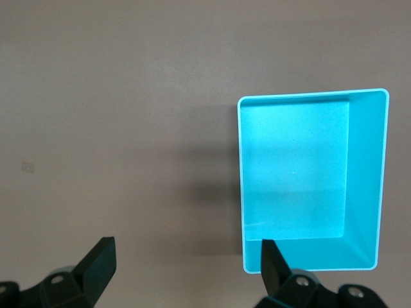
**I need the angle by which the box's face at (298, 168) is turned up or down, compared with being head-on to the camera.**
down by 12 degrees

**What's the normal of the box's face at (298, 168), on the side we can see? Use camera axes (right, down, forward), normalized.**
x=-0.05, y=0.15, z=-0.99

